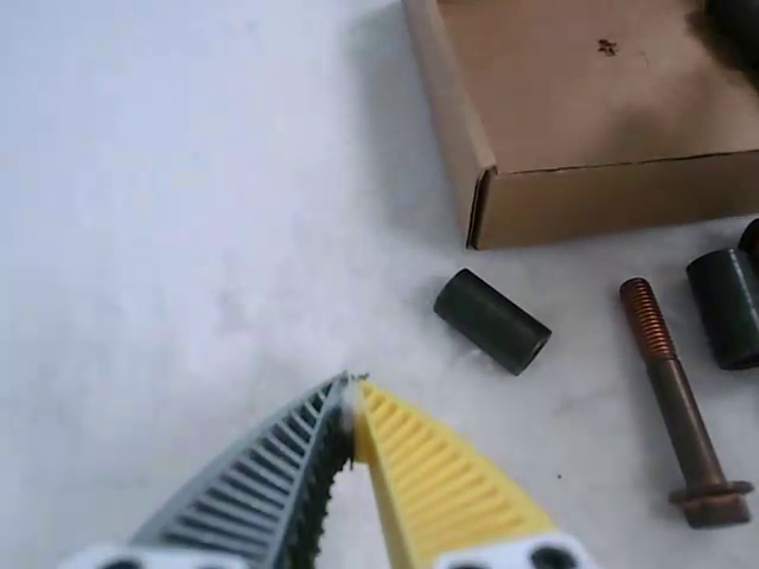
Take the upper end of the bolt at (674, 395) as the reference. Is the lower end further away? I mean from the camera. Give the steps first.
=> Ends: lower (722, 526); upper (630, 279)
Axis, upper to lower (right, down, forward): x=0.08, y=0.85, z=-0.52
Result: No
